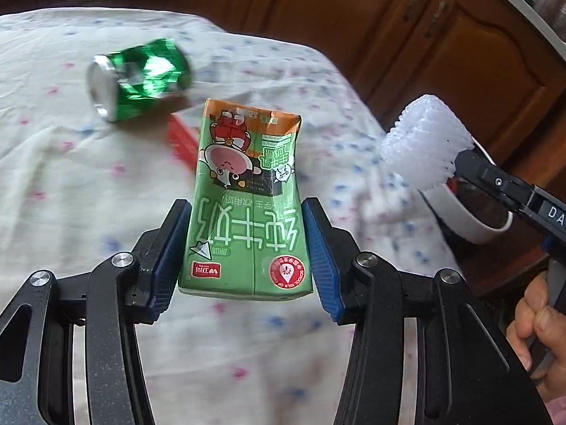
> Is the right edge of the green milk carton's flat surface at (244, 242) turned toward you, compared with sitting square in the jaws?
No.
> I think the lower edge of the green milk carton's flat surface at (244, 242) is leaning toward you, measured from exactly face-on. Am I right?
Yes.
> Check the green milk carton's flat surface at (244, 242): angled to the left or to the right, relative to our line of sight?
Right.
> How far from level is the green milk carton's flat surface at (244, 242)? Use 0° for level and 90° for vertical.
7°.
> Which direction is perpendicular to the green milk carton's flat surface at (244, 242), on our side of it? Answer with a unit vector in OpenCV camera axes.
[0.27, -0.45, -0.85]
